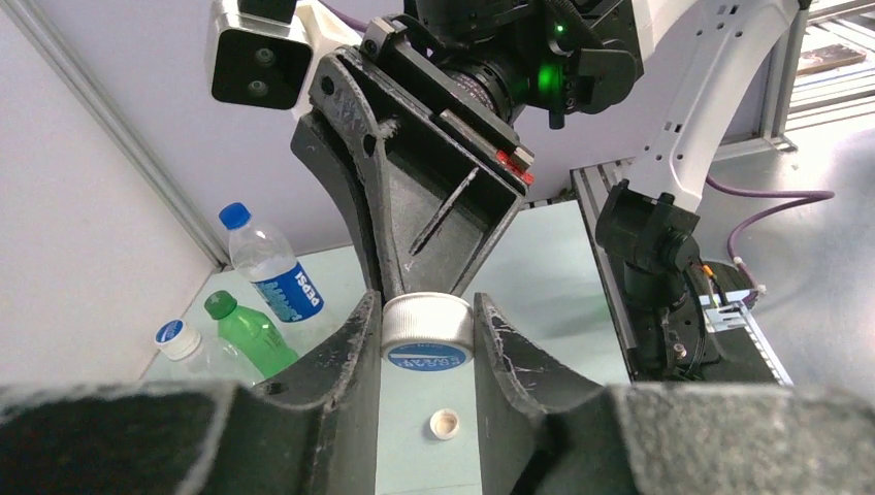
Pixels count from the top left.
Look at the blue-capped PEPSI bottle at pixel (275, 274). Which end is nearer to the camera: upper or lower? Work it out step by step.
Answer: Ends: upper (224, 208); lower (324, 338)
Axis, lower to upper (right, down, forward): [-0.37, -0.76, -0.54]
Result: upper
